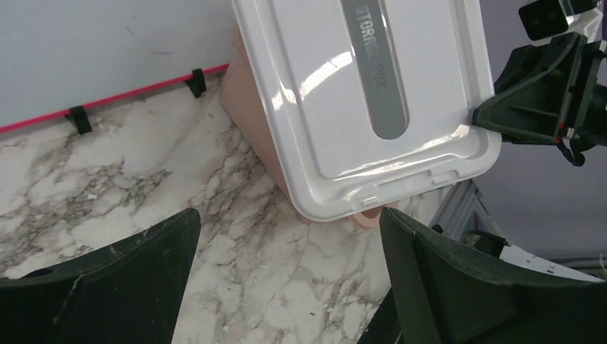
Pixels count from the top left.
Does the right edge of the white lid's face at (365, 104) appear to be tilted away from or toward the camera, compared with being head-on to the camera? away
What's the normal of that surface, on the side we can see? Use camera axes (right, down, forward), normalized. (0.13, 0.13, -0.98)
